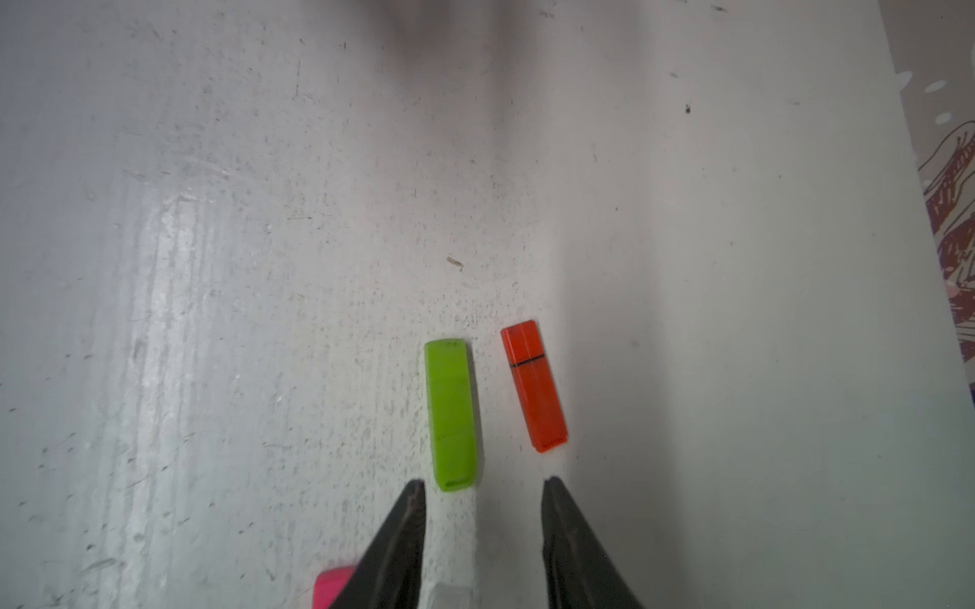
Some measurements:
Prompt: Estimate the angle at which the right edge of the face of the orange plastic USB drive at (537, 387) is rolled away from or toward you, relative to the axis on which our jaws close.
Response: Away by 15°

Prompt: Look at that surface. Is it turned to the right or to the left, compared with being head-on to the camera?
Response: Right

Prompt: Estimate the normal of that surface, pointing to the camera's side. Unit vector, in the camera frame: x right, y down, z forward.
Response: x=0.26, y=-0.15, z=-0.95

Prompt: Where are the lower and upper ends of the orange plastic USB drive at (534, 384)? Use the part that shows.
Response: (552, 450) and (517, 324)

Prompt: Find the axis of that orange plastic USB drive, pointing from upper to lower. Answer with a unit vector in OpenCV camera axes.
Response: x=0.27, y=0.96, z=-0.08

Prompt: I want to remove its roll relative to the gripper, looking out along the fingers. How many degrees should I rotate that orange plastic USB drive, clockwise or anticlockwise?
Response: Turn it clockwise by 19°

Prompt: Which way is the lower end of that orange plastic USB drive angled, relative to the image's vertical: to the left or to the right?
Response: Right

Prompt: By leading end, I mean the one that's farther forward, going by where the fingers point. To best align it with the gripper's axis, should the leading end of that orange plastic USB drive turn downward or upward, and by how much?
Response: Turn it down by 58°

